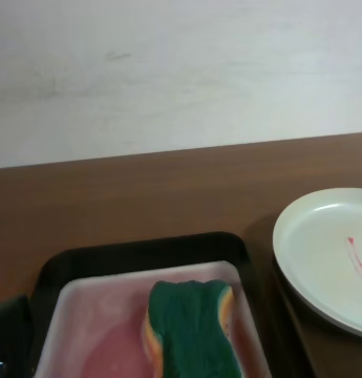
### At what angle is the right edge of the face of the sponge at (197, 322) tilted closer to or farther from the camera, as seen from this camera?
Closer by 4°.

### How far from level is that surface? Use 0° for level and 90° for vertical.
3°.

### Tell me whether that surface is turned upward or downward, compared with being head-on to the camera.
Up.

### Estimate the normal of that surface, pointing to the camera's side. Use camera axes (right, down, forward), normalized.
[-0.08, -0.84, -0.54]

